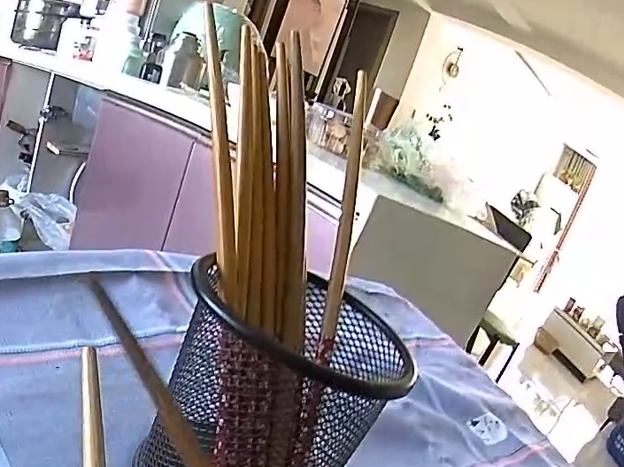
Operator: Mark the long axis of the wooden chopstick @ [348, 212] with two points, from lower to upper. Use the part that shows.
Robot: [322, 355] and [361, 70]
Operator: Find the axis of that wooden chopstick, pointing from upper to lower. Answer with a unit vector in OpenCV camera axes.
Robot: (-0.19, 0.90, -0.40)
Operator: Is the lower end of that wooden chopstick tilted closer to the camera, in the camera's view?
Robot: yes
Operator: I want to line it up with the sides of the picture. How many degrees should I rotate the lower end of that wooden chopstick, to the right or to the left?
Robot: turn it to the right by 8°
